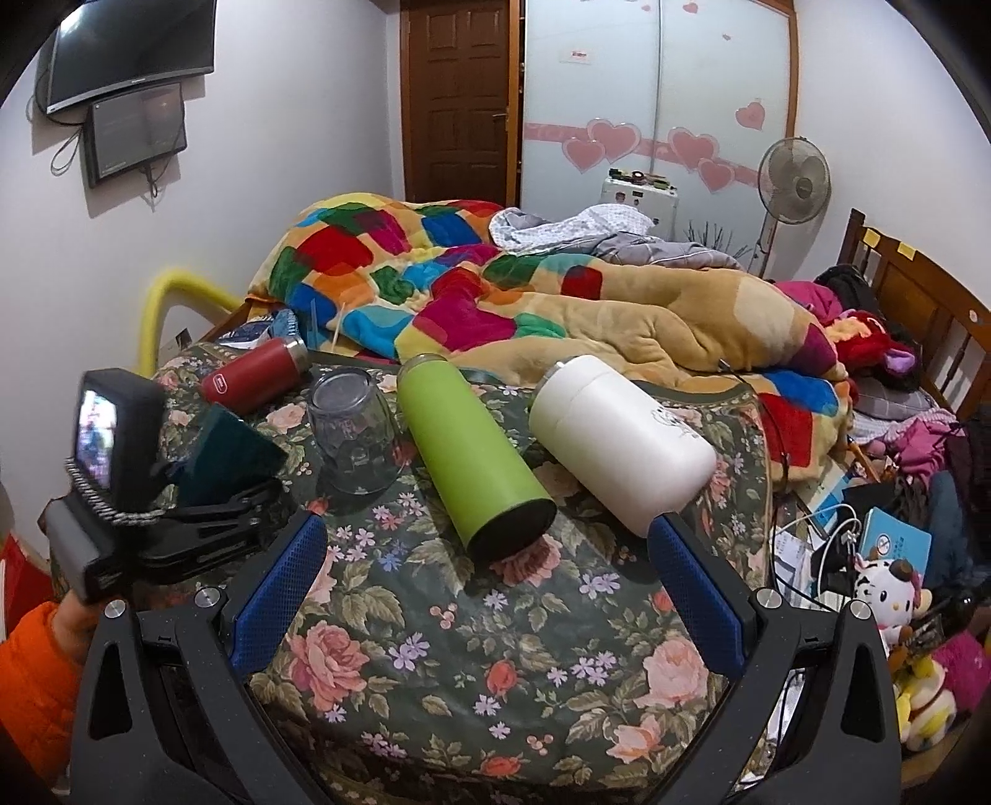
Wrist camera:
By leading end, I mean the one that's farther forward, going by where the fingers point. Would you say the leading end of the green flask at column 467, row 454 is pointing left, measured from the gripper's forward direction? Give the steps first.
Ends: upper column 412, row 358; lower column 523, row 548
Axis, lower to upper (right, down, forward): [-0.45, -0.61, 0.66]
Fingers: [-0.03, -0.24, 0.97]
Result: Yep
